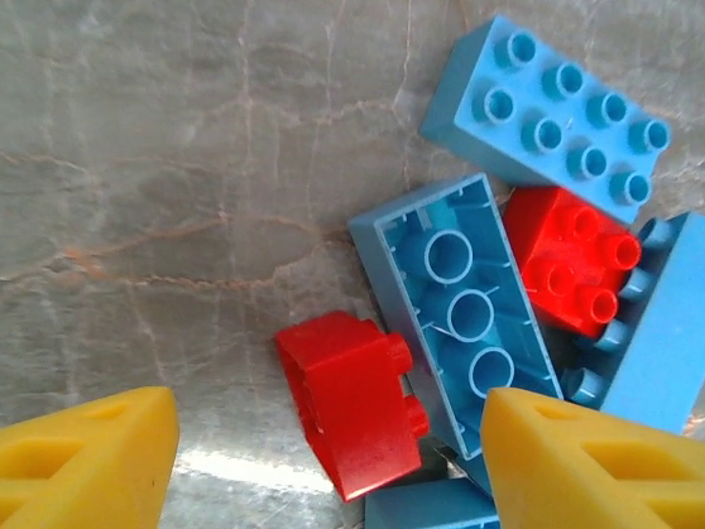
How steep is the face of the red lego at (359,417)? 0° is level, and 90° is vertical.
2 degrees

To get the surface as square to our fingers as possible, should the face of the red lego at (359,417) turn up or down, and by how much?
turn it 26 degrees down

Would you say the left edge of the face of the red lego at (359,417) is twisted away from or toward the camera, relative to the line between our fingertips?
toward

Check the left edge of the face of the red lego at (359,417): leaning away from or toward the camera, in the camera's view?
toward

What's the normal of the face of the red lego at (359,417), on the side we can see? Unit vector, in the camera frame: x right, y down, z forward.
[0.36, 0.06, -0.93]

